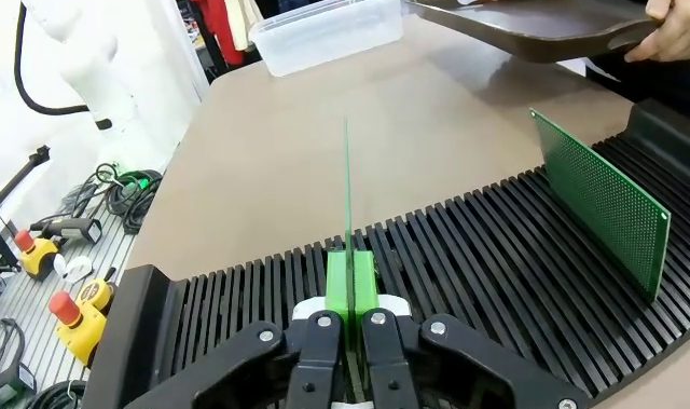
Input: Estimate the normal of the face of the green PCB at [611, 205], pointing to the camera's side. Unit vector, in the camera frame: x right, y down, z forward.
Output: x=-0.85, y=0.49, z=0.18
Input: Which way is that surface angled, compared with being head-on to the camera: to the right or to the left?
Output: to the left
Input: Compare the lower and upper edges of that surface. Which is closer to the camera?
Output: the upper edge
